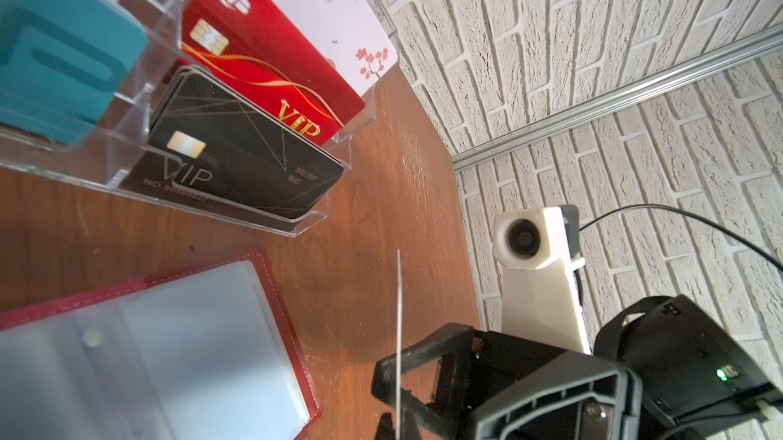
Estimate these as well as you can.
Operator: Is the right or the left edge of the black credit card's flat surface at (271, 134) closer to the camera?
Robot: Left
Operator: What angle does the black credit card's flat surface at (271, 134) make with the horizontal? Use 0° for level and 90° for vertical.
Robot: 65°
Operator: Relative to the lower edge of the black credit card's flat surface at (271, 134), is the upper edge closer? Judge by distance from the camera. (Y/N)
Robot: Y
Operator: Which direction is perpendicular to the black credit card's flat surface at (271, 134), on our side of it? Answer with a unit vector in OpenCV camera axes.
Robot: [0.51, 0.73, -0.47]
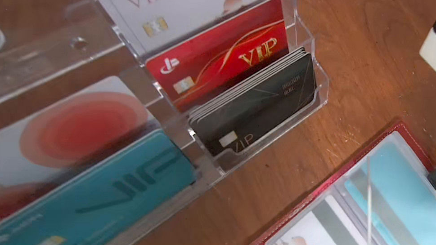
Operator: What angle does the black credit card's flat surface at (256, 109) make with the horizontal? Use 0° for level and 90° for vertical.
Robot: 64°
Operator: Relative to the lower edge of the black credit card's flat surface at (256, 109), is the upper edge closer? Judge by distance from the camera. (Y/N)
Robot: Y
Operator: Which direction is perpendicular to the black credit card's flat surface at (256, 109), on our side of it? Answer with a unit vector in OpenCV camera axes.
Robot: [0.39, 0.57, -0.72]
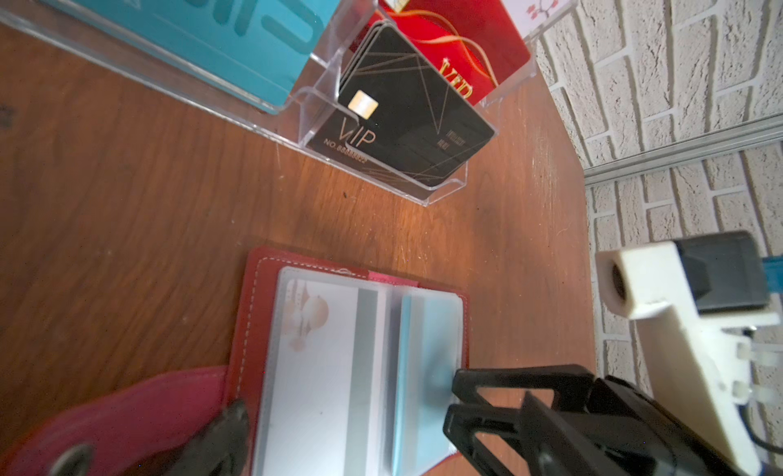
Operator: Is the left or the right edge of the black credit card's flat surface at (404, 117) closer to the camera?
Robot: Left
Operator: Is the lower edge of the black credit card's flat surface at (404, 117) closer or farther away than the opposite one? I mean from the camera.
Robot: Farther away
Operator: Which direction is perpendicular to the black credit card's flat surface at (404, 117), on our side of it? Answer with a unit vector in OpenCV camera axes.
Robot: [0.29, 0.80, -0.53]
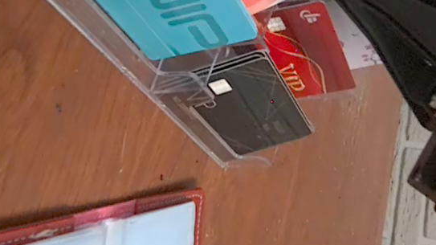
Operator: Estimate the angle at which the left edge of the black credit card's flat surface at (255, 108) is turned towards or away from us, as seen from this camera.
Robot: 1° away
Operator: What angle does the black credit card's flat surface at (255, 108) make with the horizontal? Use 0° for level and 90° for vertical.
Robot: 74°
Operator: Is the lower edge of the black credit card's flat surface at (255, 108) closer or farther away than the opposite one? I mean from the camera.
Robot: Farther away
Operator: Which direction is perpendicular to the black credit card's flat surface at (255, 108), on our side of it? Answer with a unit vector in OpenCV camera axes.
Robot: [-0.04, 0.90, -0.44]
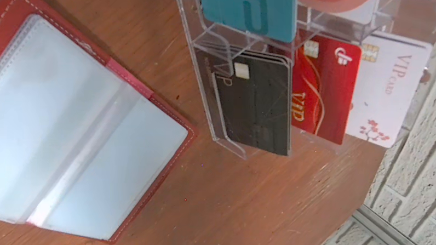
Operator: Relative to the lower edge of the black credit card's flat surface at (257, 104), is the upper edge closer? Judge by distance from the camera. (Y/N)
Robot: Y
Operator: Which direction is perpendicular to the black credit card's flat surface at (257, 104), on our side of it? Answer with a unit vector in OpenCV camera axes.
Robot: [-0.40, 0.77, -0.50]
